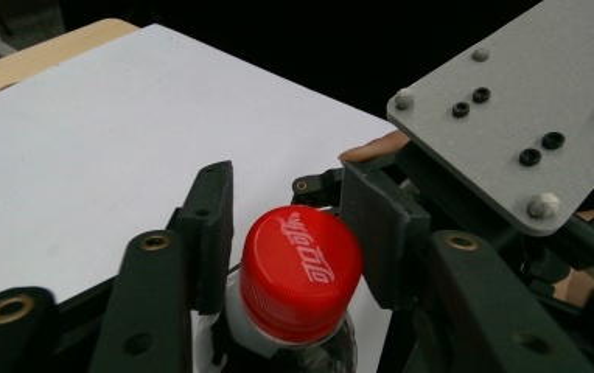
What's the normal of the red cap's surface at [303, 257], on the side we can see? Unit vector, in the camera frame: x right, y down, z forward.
(0.17, -0.72, -0.67)

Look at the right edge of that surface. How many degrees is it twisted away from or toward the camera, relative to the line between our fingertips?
6° away.

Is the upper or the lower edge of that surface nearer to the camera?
Lower.

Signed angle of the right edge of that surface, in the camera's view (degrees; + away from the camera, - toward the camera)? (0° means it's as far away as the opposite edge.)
13

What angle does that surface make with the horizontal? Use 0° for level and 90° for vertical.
8°.

